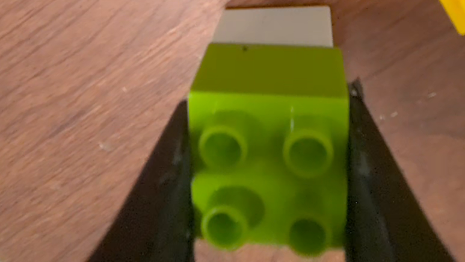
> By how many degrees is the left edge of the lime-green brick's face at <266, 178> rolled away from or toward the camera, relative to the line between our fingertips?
Away by 2 degrees
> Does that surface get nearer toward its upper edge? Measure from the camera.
Yes
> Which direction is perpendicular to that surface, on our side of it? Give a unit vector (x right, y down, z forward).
(-0.14, 0.54, -0.83)
